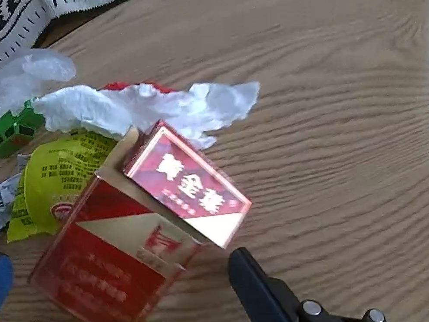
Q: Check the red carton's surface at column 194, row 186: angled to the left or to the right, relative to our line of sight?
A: To the right
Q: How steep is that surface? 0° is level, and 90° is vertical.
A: 40 degrees
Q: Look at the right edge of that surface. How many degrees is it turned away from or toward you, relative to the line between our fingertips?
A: Away from me by 5 degrees
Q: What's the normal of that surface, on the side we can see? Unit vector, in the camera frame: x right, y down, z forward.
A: (0.42, -0.20, -0.88)
